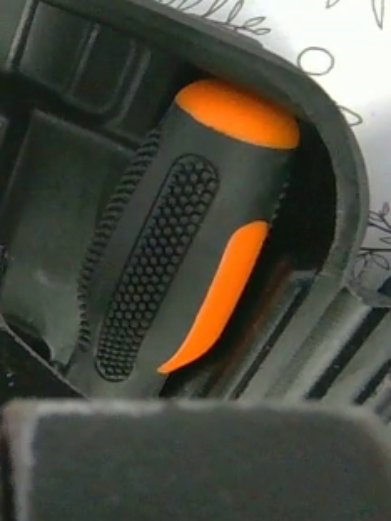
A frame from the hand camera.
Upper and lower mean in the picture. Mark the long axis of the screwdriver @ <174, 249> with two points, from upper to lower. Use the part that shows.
<243, 89> and <106, 404>

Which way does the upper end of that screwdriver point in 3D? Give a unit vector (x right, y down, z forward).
(0.37, -0.83, -0.41)

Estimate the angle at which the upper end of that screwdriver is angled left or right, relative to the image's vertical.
right by 23°

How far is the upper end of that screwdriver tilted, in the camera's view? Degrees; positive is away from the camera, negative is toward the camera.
-26

